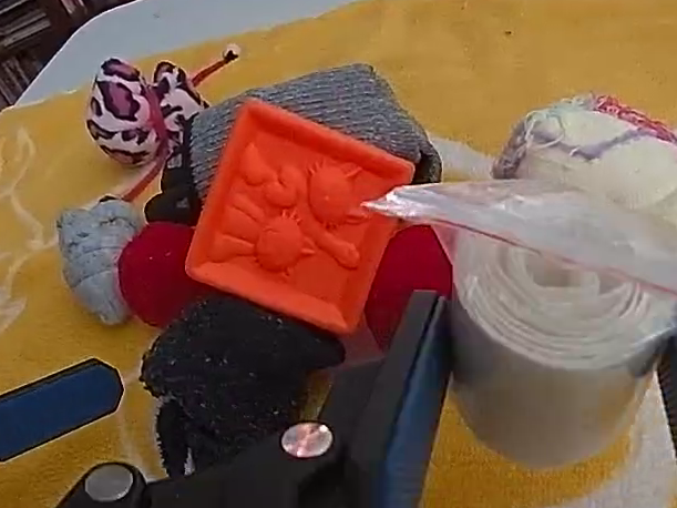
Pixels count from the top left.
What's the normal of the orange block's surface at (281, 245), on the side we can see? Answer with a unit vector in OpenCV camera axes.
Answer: (-0.06, 0.15, -0.99)
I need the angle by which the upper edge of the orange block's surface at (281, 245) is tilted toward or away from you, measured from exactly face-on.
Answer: Toward by 8°
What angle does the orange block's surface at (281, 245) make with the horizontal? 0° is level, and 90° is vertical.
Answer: 54°
